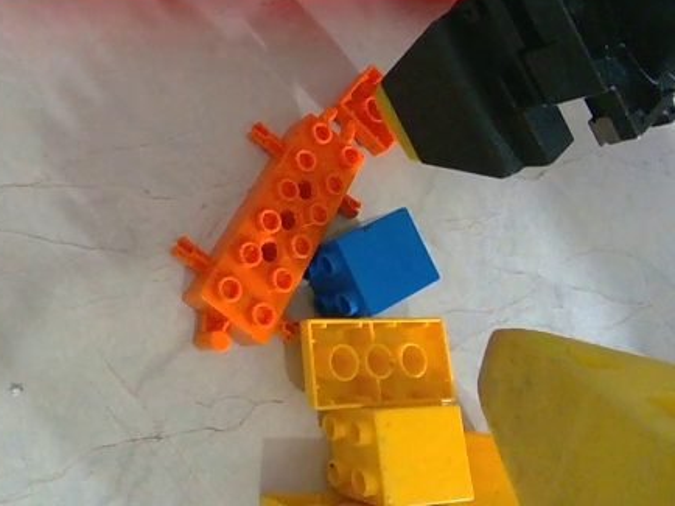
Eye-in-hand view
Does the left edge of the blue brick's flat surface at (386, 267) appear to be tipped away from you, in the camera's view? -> No
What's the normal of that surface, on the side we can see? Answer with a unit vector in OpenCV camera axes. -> x=0.52, y=-0.19, z=-0.83
